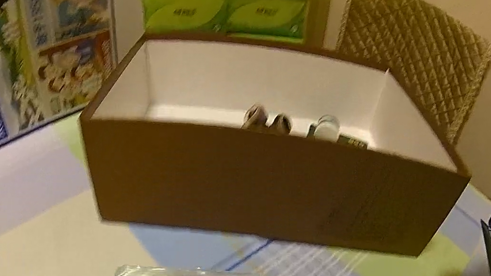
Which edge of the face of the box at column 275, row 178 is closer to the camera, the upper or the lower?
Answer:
the upper edge
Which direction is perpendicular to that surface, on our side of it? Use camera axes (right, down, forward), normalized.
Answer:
(-0.01, 0.54, -0.84)
